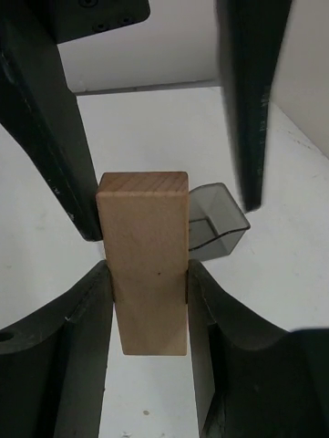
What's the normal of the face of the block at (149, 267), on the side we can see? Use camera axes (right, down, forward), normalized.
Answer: x=-0.03, y=0.57, z=-0.82
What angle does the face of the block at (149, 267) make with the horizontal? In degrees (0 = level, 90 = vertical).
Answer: 76°.
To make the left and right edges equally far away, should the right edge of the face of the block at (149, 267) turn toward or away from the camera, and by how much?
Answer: Turn it 5° away from the camera.
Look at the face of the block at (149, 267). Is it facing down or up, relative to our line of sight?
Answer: Down.
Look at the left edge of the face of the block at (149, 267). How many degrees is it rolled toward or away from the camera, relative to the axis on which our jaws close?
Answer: 2° away from the camera.
